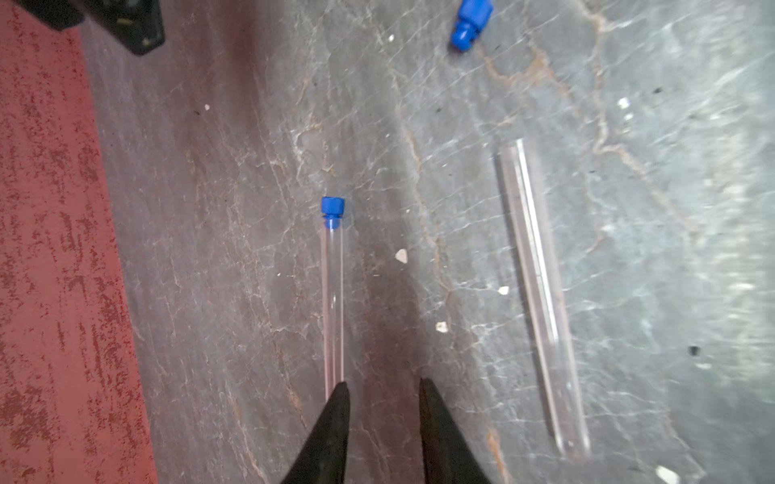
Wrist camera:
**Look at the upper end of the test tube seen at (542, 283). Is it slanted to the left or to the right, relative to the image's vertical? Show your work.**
Ends: upper (516, 140); lower (573, 459)
Result: left

